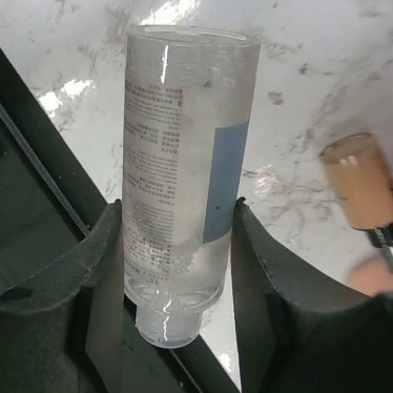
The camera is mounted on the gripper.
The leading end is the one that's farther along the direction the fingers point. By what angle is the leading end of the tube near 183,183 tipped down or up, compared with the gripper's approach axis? 65 deg up
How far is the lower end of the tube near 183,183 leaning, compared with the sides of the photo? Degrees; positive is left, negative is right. 5
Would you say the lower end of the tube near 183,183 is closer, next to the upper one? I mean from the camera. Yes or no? No
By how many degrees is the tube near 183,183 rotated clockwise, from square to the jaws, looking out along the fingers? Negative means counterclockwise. 5
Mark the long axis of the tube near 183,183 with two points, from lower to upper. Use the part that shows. 170,347 and 195,27
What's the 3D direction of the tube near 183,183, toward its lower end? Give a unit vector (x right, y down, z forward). x=-0.08, y=0.87, z=0.49
